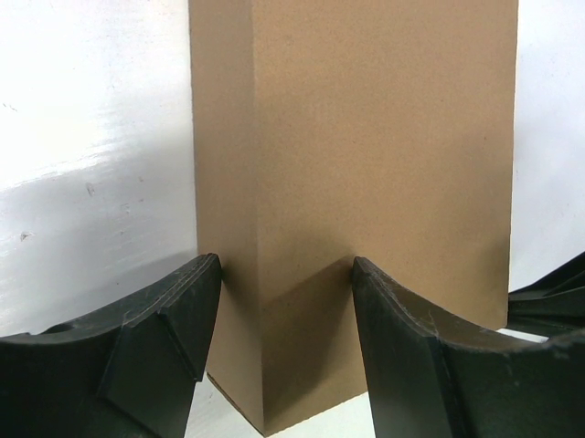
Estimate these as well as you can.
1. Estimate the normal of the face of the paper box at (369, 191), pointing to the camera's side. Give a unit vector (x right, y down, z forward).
x=0.53, y=0.06, z=-0.84
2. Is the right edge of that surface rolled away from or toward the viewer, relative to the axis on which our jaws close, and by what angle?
away from the viewer by 34°
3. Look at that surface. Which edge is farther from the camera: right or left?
the right edge
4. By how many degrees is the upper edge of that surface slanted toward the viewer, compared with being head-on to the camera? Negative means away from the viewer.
0
